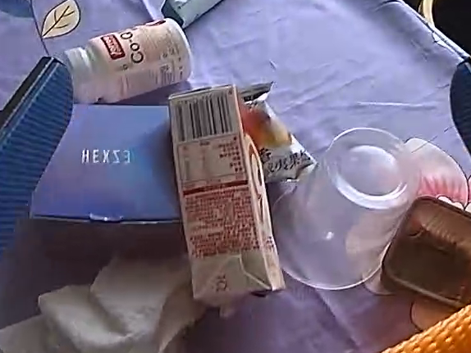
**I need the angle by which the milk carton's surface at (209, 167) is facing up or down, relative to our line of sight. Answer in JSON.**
{"direction": "up", "degrees": 18}

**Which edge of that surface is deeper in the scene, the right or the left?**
Left.

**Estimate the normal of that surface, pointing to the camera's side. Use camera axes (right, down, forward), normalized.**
[-0.22, -0.28, -0.94]

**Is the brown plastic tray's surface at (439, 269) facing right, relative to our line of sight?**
Yes.

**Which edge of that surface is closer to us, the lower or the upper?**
Lower.

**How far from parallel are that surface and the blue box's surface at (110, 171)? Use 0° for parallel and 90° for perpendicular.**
3 degrees.

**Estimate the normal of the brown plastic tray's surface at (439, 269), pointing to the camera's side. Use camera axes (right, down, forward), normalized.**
[0.09, -0.49, -0.87]

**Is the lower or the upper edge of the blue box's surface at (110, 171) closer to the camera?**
Lower.

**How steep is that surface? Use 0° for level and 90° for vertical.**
1 degree.

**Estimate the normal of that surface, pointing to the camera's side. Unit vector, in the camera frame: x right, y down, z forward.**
[0.12, -0.51, -0.85]

